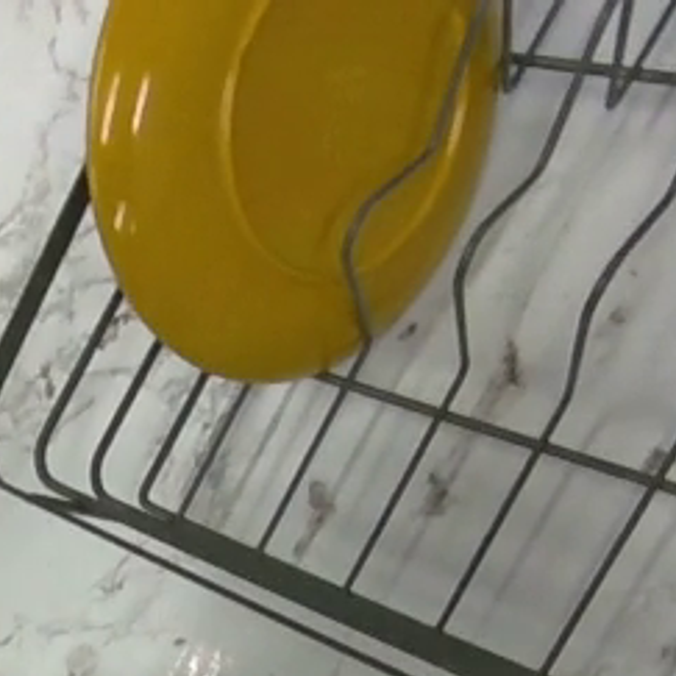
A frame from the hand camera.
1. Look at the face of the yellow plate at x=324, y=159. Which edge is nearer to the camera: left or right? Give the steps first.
Normal (right, down, forward): x=0.69, y=0.17, z=-0.70
Result: left
